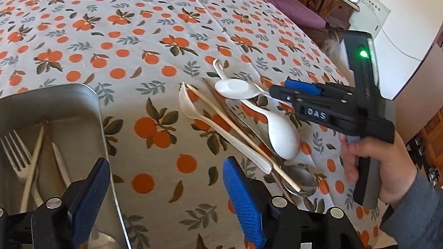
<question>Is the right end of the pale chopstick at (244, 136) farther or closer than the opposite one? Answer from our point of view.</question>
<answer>Closer</answer>
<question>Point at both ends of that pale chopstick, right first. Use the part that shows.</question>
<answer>(299, 191) and (186, 83)</answer>
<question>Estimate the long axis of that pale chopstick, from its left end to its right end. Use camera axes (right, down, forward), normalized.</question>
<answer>(0.70, 0.66, -0.25)</answer>
